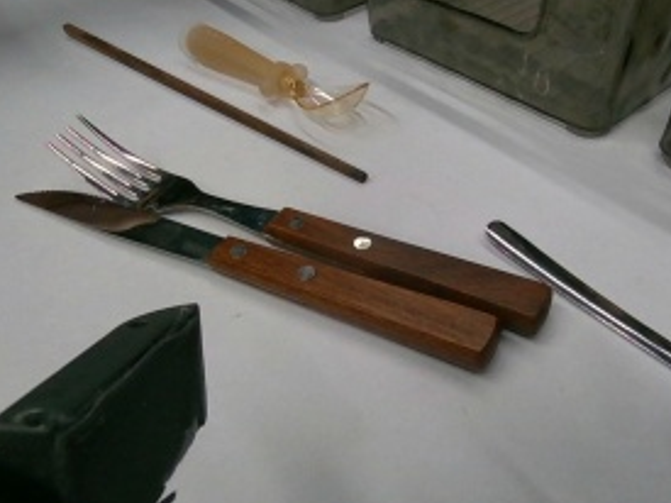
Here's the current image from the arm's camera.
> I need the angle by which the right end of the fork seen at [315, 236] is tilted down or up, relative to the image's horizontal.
down by 17 degrees
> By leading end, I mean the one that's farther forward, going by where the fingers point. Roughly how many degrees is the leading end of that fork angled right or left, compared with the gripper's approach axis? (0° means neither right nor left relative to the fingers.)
left by 61 degrees
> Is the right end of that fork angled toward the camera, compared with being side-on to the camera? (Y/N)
Y
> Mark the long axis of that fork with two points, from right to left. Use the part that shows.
[548, 308] and [46, 153]
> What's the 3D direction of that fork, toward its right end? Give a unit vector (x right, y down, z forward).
[0.82, 0.26, -0.52]
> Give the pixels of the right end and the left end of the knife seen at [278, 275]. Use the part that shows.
[495, 348] and [21, 187]
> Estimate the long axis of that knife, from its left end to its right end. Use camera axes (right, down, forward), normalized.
[0.84, 0.25, -0.49]
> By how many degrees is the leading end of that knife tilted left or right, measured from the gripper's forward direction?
left by 63 degrees
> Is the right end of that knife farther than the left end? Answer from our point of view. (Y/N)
N
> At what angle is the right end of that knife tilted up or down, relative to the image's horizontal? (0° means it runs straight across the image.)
down by 19 degrees
